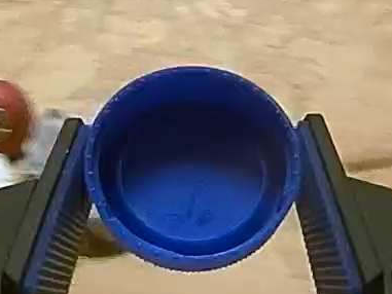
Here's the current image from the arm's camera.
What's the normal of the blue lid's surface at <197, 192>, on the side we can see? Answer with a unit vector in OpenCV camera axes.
x=-0.01, y=-0.38, z=-0.92
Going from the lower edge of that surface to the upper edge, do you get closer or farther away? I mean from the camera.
farther away
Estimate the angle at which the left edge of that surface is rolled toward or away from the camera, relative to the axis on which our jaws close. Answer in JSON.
{"direction": "away", "degrees": 1}
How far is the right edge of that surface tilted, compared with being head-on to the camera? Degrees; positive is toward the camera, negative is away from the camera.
1
